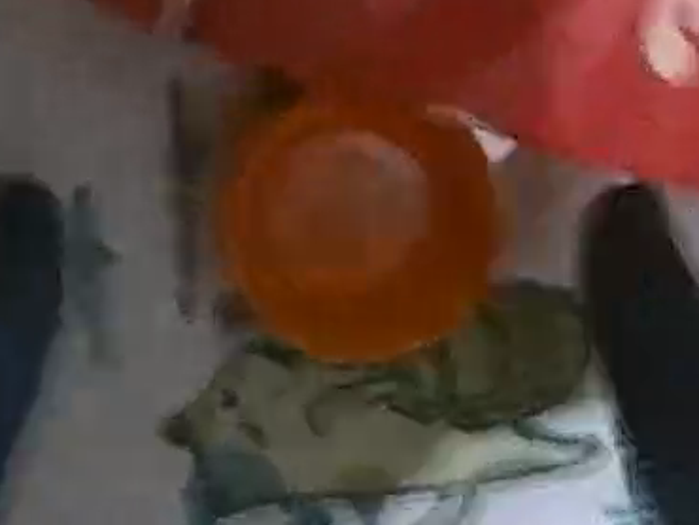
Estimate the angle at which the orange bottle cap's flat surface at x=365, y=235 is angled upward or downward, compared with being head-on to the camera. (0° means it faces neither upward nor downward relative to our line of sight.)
Downward by 14 degrees.
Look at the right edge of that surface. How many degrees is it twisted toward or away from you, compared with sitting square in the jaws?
Away from me by 3 degrees.
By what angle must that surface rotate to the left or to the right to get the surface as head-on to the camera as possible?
Turn it to the left by 6 degrees.
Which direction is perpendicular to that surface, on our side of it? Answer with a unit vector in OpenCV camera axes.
x=0.08, y=0.27, z=-0.96
